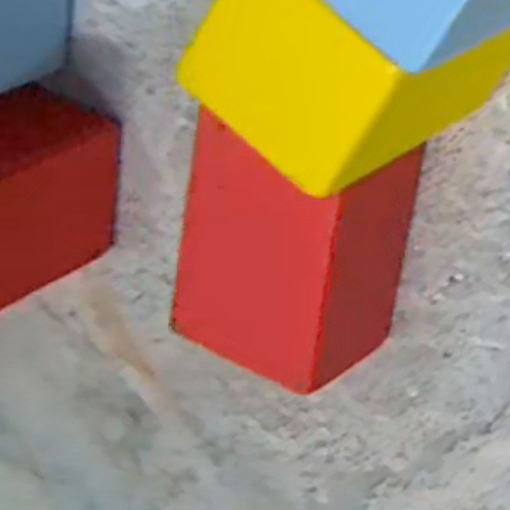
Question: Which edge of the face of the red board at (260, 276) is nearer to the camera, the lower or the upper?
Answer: upper

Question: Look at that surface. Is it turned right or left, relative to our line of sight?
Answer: left

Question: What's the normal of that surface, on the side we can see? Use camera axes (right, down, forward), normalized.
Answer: [-0.70, 0.47, -0.54]

